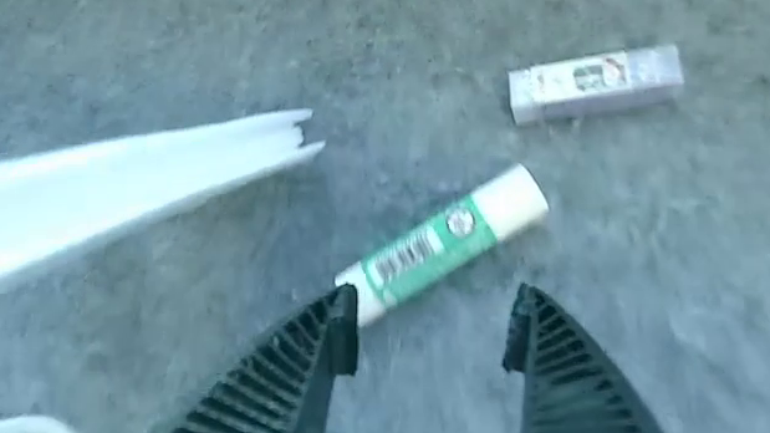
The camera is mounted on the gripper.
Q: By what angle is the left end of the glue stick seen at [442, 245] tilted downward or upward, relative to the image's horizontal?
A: Down by 33 degrees
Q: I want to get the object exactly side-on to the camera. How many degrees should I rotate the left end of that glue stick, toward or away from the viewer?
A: Turn it toward the viewer by 5 degrees
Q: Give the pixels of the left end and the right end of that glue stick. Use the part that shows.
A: [348, 306] and [537, 183]
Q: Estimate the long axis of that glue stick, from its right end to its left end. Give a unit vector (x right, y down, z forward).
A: [-0.82, 0.55, 0.14]
